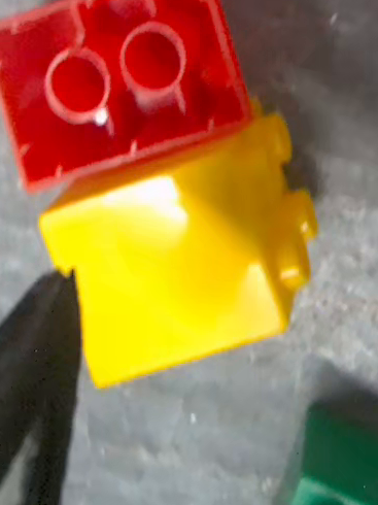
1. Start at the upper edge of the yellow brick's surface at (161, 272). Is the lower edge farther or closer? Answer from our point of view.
farther
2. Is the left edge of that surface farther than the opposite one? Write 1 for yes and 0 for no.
1
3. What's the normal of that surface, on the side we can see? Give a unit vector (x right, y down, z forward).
x=-0.26, y=0.47, z=-0.85
